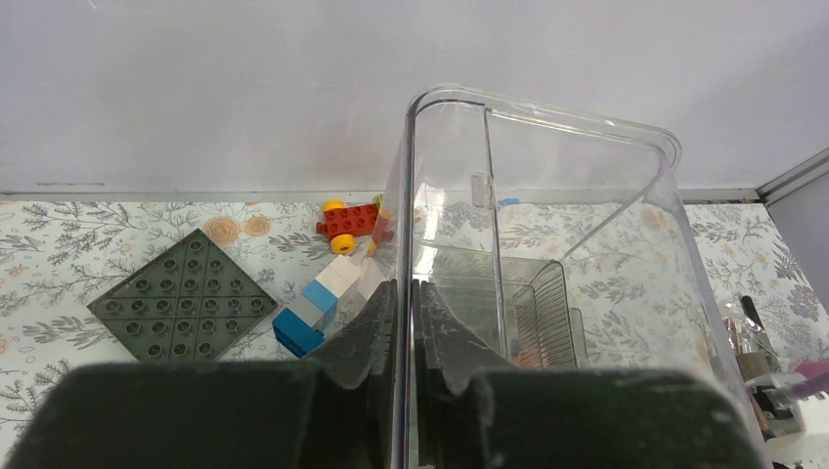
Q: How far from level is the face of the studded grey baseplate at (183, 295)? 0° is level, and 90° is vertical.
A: 2°
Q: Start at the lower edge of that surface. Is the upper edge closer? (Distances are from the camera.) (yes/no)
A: no
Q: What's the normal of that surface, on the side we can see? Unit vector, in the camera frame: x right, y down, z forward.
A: x=0.21, y=-0.44, z=-0.87
